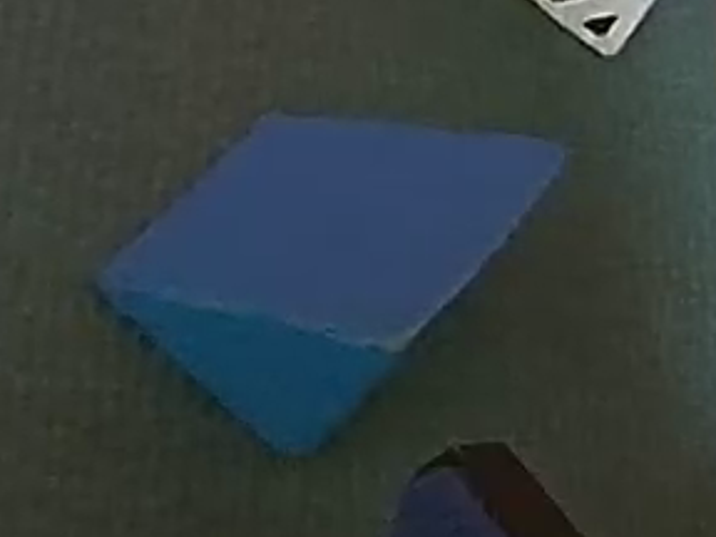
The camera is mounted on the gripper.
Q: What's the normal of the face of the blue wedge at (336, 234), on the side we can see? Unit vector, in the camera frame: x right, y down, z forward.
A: (-0.24, -0.77, -0.59)
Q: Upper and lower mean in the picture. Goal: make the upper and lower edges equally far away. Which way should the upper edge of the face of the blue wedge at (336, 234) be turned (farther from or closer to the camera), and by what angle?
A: turn it 54 degrees closer to the camera
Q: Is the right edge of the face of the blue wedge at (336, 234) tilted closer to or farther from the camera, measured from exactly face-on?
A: closer to the camera
